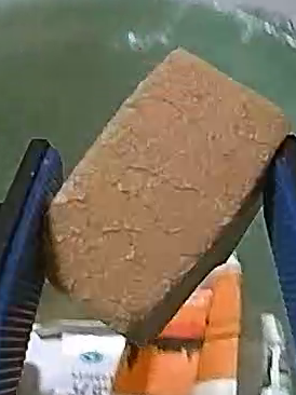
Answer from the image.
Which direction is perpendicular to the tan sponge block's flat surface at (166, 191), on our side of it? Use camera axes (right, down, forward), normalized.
[0.02, -0.16, -0.99]

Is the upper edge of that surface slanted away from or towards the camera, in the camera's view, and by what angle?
10 degrees away from the camera.

